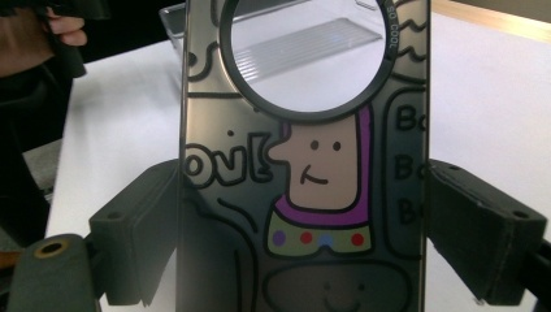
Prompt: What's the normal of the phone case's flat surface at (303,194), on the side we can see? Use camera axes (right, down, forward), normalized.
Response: x=-0.02, y=-0.02, z=-1.00

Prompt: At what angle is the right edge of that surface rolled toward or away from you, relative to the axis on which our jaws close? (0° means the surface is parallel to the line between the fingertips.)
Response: toward by 2 degrees

